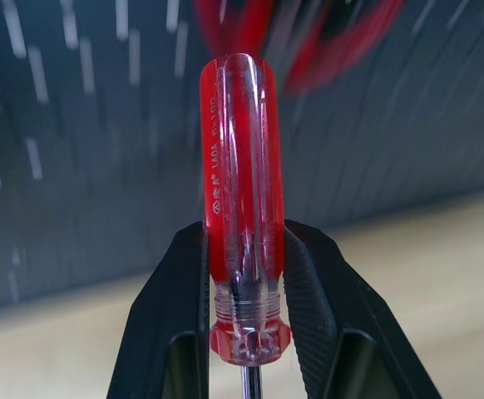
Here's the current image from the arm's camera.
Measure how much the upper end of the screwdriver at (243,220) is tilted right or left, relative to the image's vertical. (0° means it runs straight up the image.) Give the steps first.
Ends: upper (236,53); lower (250,397)
Result: Left by 2 degrees.
